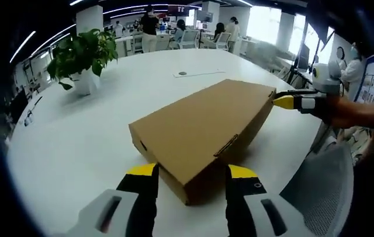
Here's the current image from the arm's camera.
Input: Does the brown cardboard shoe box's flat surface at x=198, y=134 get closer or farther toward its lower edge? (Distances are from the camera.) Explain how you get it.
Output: Normal (right, down, forward): [-0.08, -0.81, -0.58]
Result: closer
